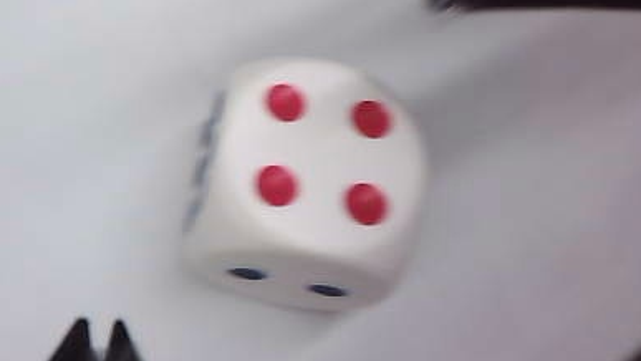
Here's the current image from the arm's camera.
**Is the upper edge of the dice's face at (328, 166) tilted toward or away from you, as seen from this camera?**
away from me

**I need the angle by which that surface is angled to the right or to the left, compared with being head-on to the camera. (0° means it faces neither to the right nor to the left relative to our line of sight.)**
18° to the right

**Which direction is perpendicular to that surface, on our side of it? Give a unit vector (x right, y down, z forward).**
(0.27, -0.33, -0.90)

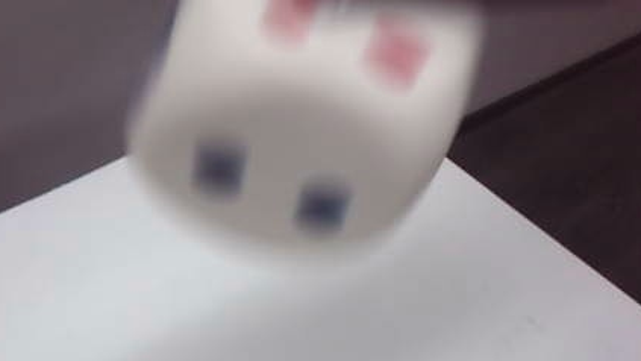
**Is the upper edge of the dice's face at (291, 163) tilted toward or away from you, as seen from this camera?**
toward me

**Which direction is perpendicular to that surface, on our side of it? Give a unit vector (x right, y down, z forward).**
(-0.15, 0.72, -0.68)

